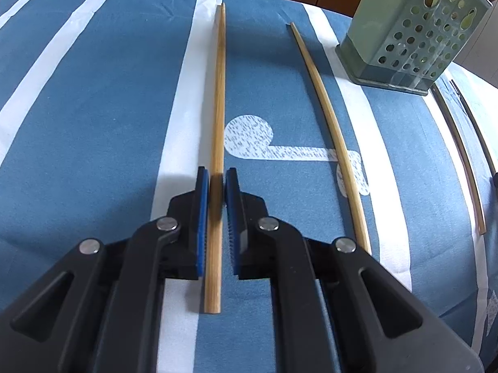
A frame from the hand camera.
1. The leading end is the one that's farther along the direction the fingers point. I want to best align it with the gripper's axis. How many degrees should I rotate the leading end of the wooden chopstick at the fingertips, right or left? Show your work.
Ends: upper column 222, row 3; lower column 211, row 313
Axis, lower to upper (right, down, forward): [-0.03, -0.92, 0.40]
Fingers: [-0.13, -0.52, 0.84]
Result: Turn it left by 3 degrees
